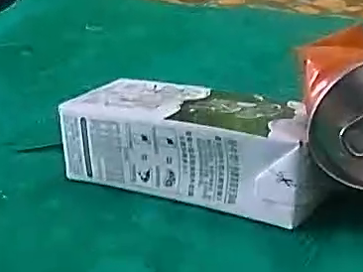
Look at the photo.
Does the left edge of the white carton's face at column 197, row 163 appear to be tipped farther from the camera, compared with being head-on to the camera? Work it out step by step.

Normal (right, down, forward): x=-0.53, y=0.24, z=-0.81
Result: Yes.

